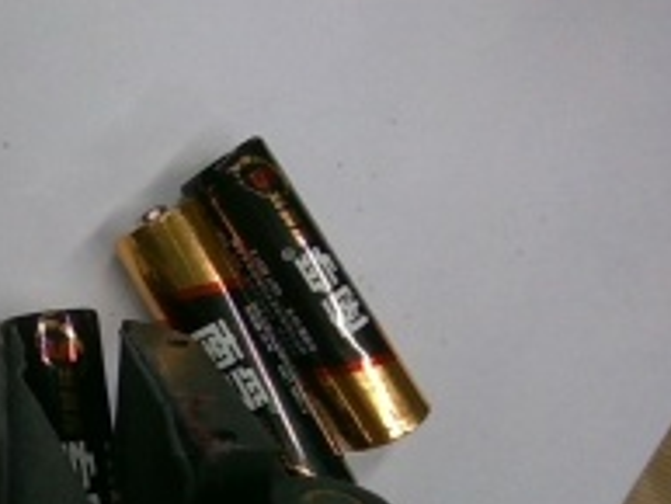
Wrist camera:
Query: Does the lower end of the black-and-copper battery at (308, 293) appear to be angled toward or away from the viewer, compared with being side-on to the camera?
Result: Away from the viewer.
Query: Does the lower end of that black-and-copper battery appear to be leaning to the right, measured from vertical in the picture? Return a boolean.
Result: True
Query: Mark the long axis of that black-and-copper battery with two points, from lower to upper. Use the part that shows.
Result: (394, 439) and (226, 154)
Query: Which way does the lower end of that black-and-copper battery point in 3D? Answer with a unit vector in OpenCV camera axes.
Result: [0.48, 0.86, 0.13]
